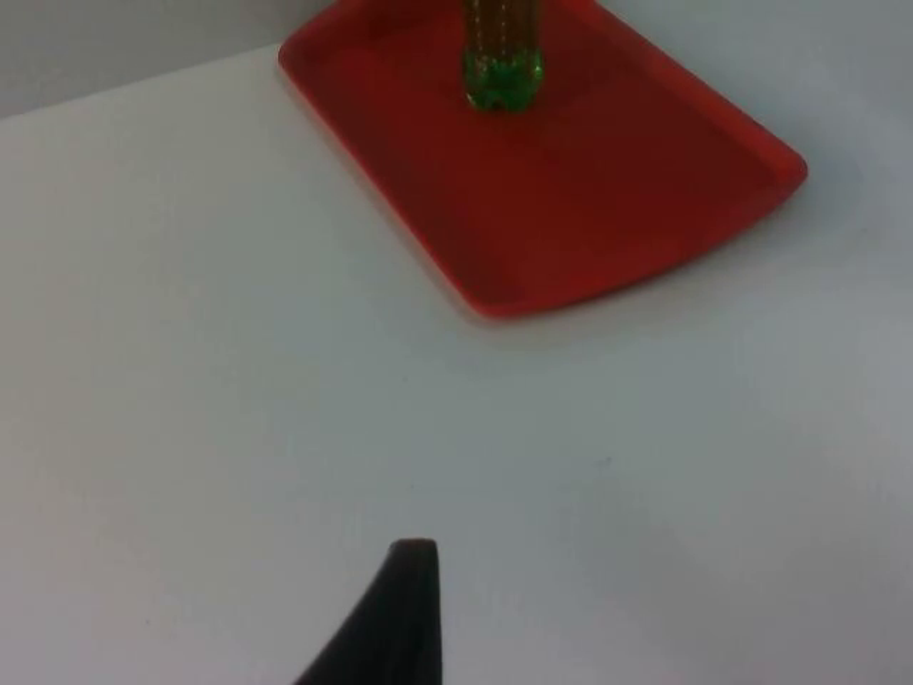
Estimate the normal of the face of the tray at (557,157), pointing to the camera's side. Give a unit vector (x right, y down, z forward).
[-0.04, -0.65, -0.76]
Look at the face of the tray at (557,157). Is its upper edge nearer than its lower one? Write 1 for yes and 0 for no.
0
